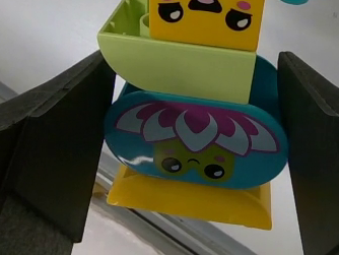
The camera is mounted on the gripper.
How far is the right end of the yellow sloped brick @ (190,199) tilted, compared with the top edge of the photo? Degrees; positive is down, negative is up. 9
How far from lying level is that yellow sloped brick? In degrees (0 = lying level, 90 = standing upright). 9 degrees
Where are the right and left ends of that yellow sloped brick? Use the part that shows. (273,213) and (109,186)
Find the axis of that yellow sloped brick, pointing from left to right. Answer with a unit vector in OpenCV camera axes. x=0.98, y=0.15, z=-0.14
